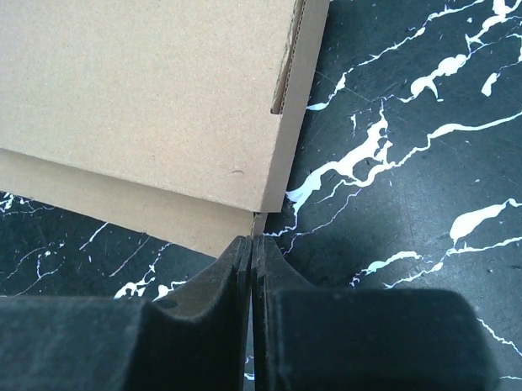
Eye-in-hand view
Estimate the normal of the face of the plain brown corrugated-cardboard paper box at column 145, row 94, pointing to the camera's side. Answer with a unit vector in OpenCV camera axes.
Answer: [-0.31, -0.08, -0.95]
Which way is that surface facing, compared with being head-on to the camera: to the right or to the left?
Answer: Left.
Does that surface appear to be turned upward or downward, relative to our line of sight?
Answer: Up.
